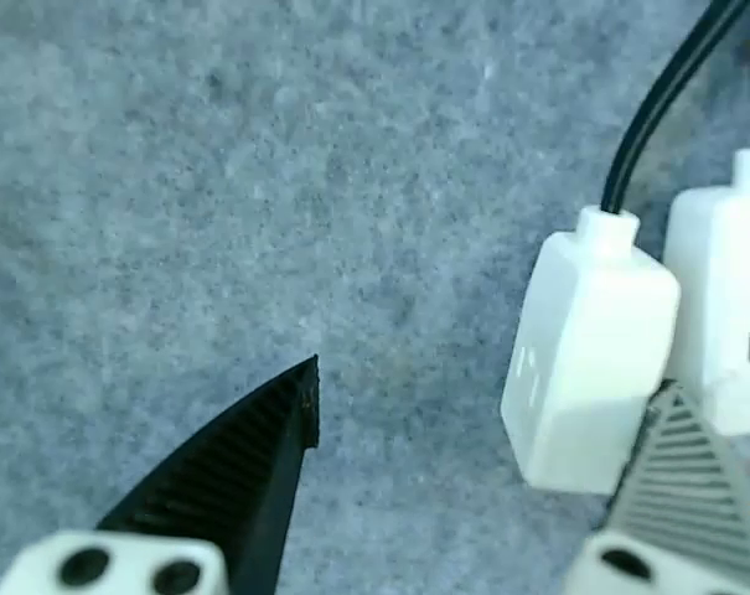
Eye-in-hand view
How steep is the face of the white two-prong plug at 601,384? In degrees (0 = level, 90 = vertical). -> 8 degrees
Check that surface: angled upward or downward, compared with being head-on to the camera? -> down
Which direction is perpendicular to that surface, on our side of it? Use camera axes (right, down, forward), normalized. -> (-0.02, 0.31, -0.95)
